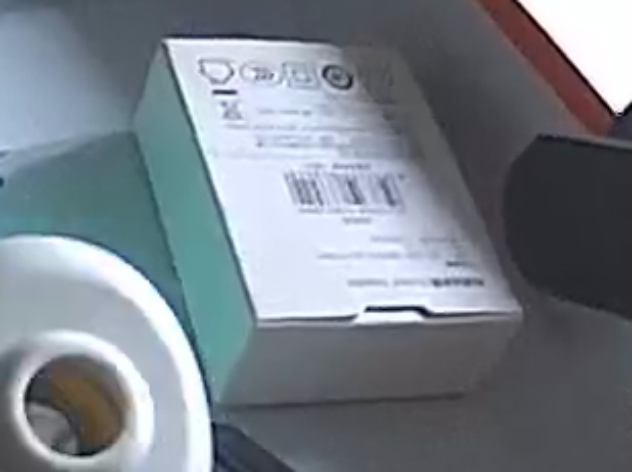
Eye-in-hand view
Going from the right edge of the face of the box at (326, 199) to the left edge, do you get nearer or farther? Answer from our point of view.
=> nearer
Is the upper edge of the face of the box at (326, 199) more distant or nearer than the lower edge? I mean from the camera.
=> more distant
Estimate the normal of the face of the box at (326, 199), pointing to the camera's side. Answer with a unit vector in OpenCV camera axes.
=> [0.33, -0.67, -0.67]
